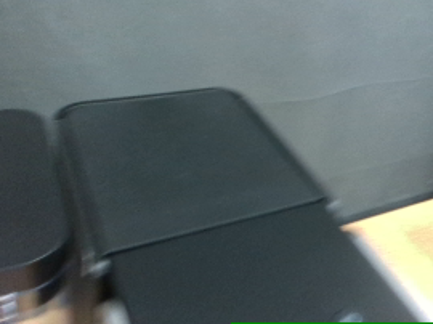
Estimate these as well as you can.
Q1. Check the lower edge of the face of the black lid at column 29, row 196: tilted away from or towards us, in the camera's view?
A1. Towards

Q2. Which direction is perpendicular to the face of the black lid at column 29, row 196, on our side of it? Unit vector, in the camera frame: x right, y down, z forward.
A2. [0.10, -0.79, -0.60]

